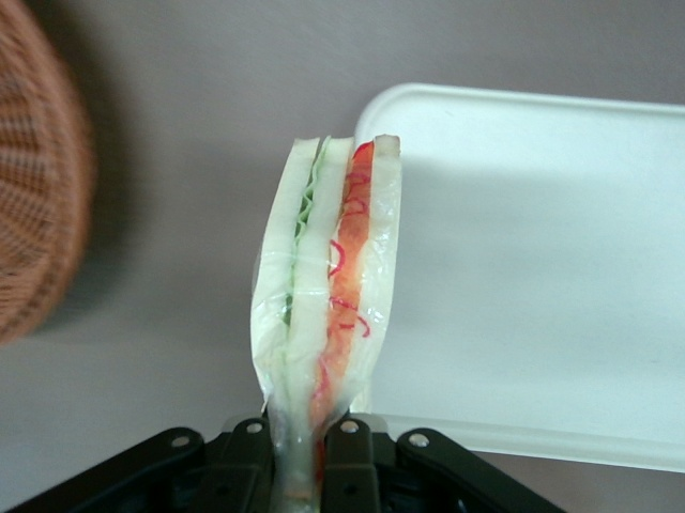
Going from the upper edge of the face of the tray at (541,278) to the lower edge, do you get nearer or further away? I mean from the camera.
further away

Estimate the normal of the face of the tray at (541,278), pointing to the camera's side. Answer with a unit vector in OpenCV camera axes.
x=-0.08, y=0.35, z=-0.93

